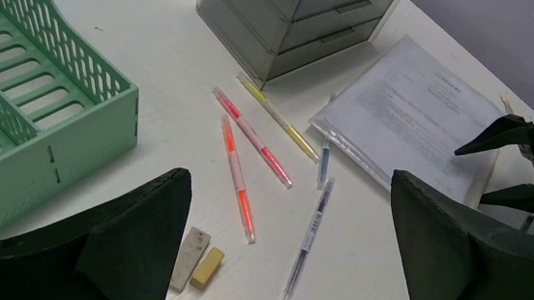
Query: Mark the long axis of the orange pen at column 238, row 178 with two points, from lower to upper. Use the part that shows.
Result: column 252, row 243 and column 224, row 115
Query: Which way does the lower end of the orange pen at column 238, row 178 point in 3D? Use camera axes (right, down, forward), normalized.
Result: [0.23, 0.85, -0.48]
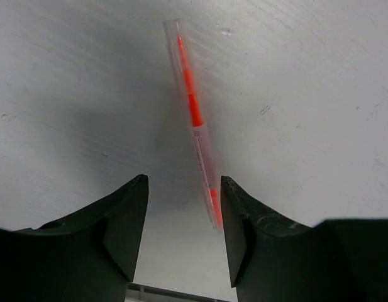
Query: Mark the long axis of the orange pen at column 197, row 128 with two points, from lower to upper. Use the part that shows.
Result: column 220, row 229 and column 173, row 19
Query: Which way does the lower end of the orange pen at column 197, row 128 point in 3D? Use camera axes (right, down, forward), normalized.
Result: [0.20, 0.80, 0.56]
